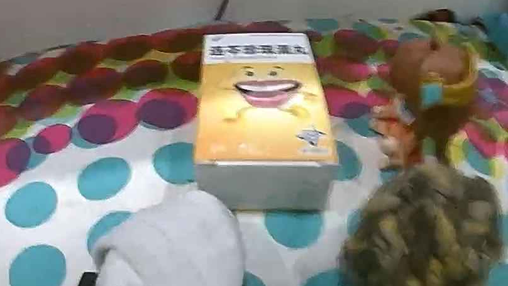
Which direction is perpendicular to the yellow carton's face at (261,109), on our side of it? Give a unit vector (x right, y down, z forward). x=0.02, y=-0.68, z=-0.73
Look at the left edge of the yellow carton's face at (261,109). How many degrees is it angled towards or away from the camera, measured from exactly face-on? towards by 2°
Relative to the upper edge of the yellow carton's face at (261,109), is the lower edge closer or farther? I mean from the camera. closer
